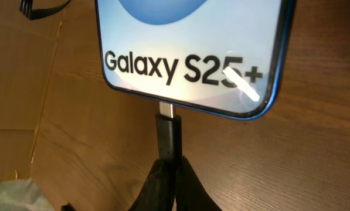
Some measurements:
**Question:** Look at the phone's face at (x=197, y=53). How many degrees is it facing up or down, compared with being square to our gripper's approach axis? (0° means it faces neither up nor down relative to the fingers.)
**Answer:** up by 10 degrees

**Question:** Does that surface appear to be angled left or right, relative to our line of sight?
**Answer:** left

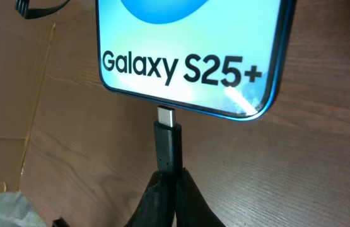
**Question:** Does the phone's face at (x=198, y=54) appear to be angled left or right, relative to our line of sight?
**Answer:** left

